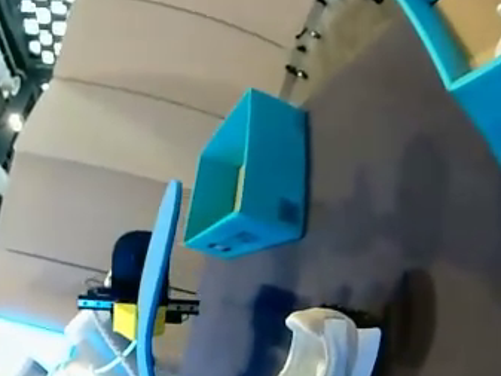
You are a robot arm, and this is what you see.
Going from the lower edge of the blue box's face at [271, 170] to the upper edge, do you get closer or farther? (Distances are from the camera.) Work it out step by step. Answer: Normal (right, down, forward): x=0.46, y=-0.32, z=-0.83
Result: Farther.
